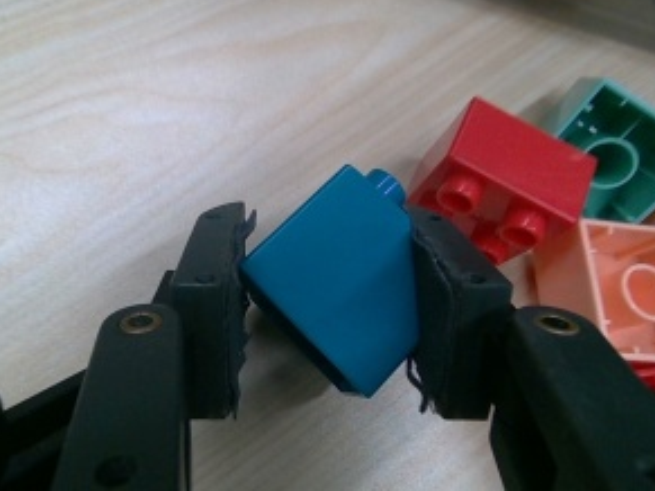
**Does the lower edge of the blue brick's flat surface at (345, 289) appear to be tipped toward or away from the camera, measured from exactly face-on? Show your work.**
Normal (right, down, forward): x=0.16, y=-0.23, z=-0.96
Result: toward the camera

